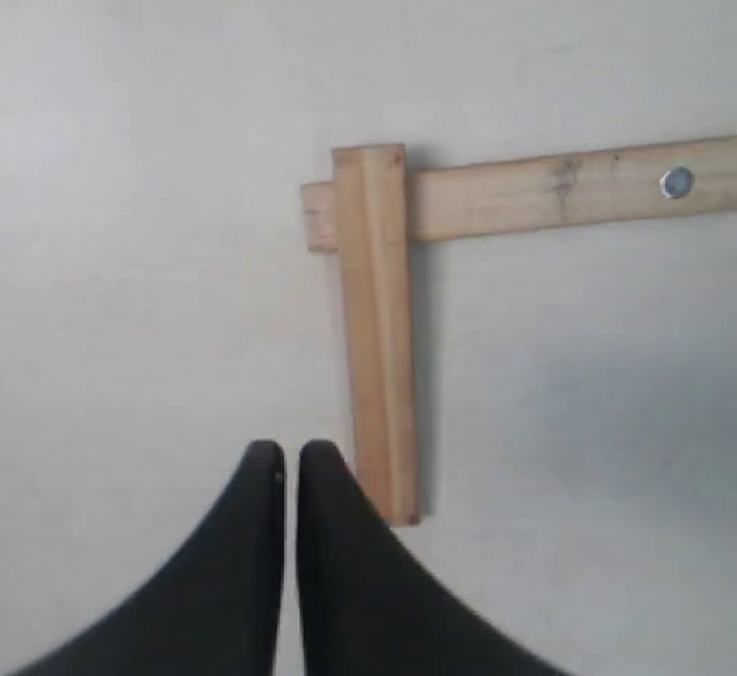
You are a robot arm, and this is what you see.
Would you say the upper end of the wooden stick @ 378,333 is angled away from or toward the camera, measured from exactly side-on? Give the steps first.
Ends: upper 365,147; lower 392,524
Axis, lower to upper (right, down, forward): [-0.07, -0.94, -0.35]
Result: toward
